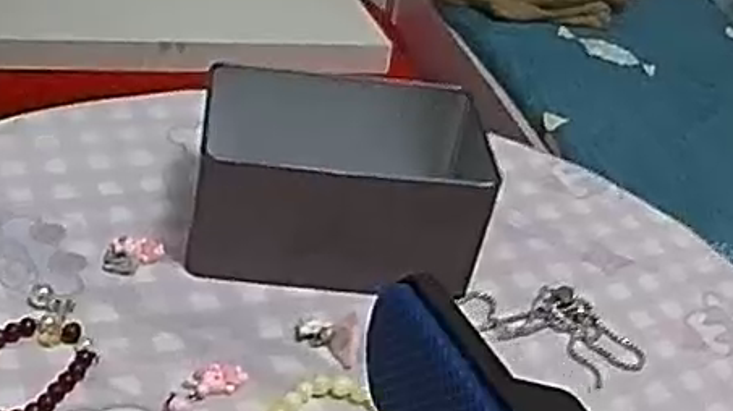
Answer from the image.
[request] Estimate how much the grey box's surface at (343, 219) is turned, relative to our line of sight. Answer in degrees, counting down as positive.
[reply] 35
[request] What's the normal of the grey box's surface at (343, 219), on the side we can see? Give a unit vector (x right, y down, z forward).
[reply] (0.09, 0.56, -0.82)
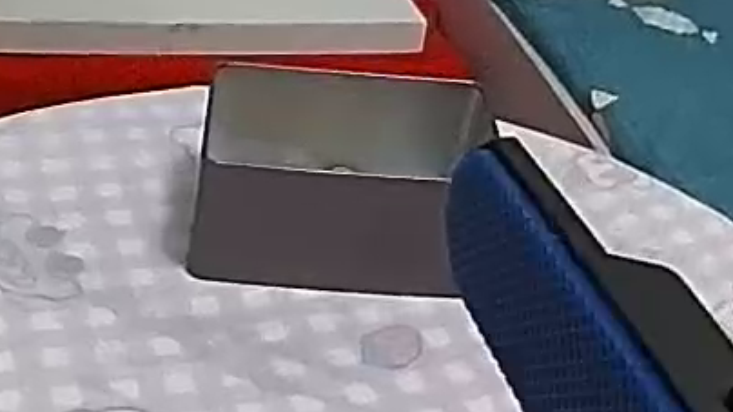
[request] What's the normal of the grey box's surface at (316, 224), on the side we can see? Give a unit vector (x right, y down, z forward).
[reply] (0.05, 0.58, -0.81)
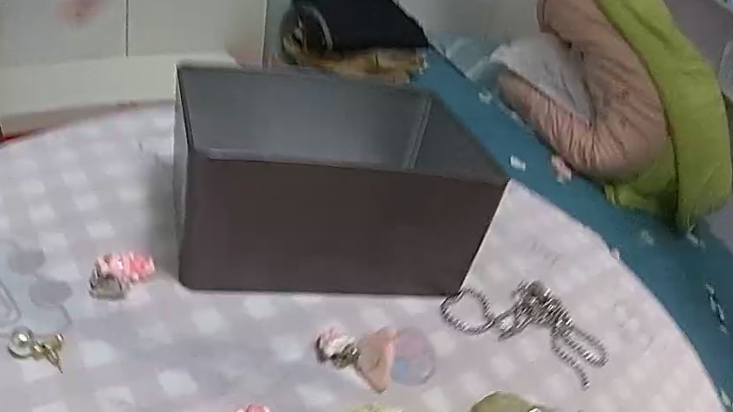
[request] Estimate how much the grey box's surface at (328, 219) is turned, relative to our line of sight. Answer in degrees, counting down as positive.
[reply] 38
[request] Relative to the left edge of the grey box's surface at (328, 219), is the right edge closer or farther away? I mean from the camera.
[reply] farther away
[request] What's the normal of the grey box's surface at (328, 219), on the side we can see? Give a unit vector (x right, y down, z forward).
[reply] (0.30, 0.58, -0.76)
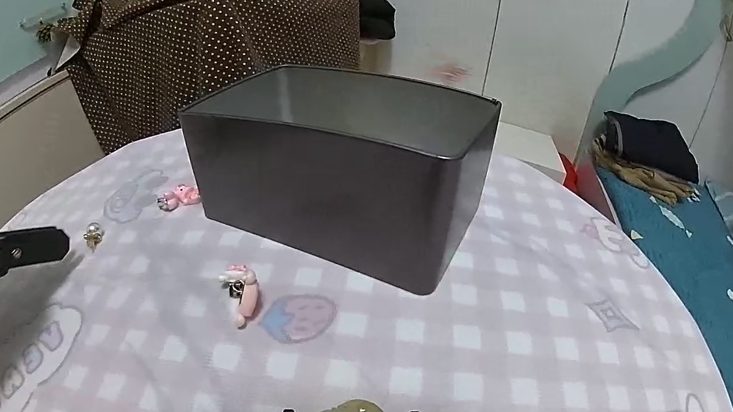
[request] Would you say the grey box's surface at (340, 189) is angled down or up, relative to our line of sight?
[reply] down
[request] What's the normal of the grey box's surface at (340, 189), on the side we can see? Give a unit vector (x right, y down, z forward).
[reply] (-0.45, 0.49, -0.75)
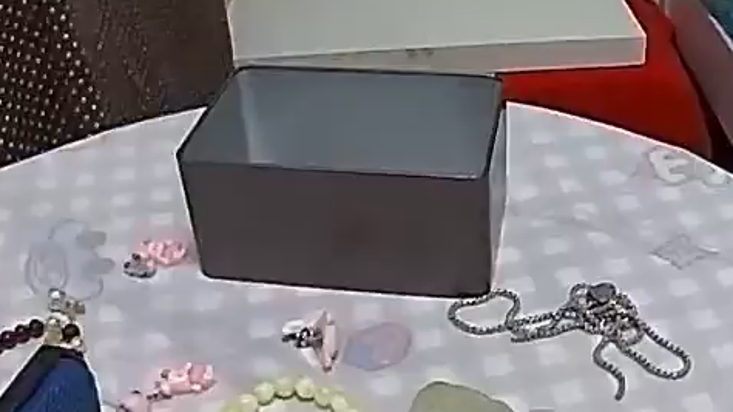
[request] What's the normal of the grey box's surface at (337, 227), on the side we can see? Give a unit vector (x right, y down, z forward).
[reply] (-0.21, 0.58, -0.79)
